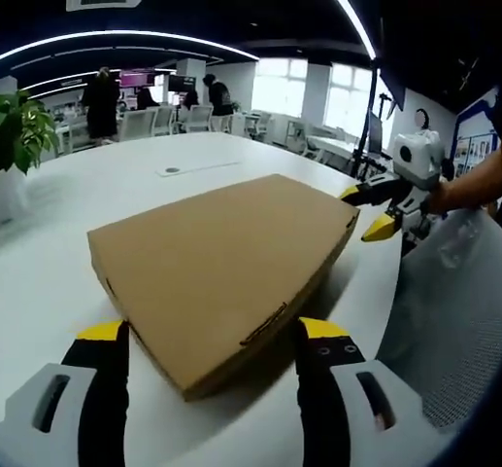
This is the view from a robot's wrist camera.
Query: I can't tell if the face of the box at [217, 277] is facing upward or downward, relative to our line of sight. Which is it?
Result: Upward
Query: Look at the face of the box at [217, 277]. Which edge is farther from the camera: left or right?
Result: The right edge
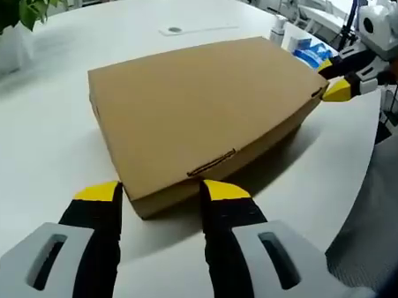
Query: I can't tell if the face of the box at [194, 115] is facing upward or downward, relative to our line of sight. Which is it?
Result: Upward
